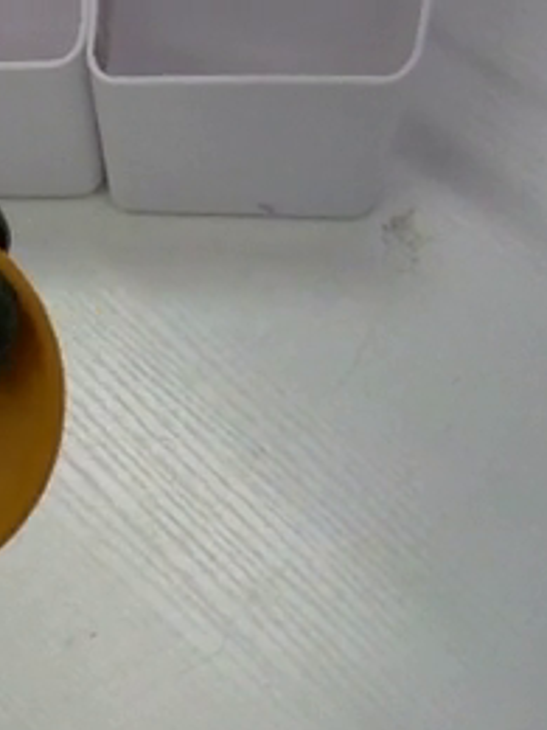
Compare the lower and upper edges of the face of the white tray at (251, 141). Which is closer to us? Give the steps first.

Normal (right, down, forward): (-0.09, 0.90, -0.42)
Result: Upper

